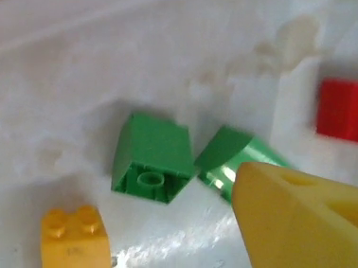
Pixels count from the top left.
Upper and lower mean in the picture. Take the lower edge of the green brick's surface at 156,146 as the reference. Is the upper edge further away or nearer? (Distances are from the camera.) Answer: Further away
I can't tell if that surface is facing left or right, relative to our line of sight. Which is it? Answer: Right
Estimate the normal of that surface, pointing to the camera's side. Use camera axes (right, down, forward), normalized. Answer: (0.40, -0.59, -0.70)
